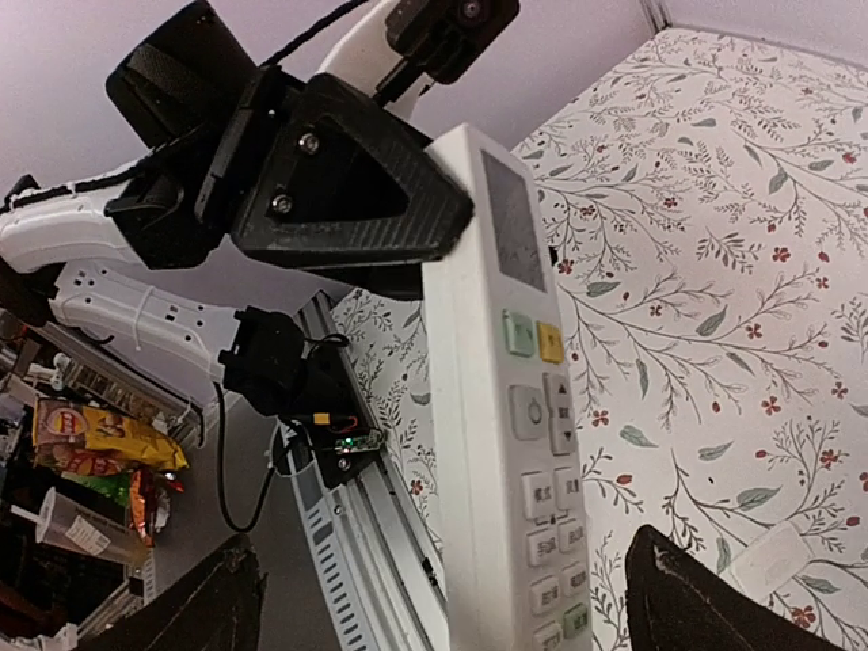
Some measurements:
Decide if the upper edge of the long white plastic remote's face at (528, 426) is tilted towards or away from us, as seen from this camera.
Away
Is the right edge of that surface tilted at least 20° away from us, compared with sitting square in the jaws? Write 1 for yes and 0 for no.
1
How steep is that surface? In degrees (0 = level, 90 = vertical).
74°
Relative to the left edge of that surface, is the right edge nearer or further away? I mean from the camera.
Further away
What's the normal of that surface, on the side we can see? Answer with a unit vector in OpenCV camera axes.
[0.62, -0.28, -0.73]
